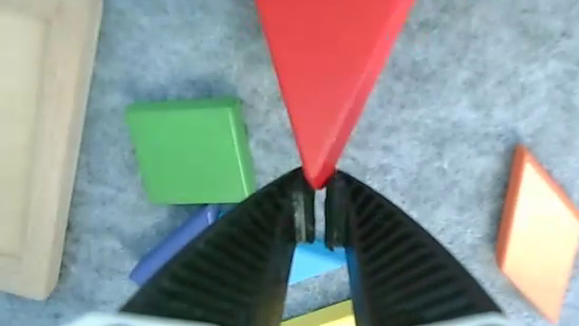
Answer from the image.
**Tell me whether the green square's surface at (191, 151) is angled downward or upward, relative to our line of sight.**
Downward

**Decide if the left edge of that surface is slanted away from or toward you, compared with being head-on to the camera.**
Away from me

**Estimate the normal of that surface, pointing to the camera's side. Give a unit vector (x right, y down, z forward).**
x=-0.13, y=0.50, z=-0.86

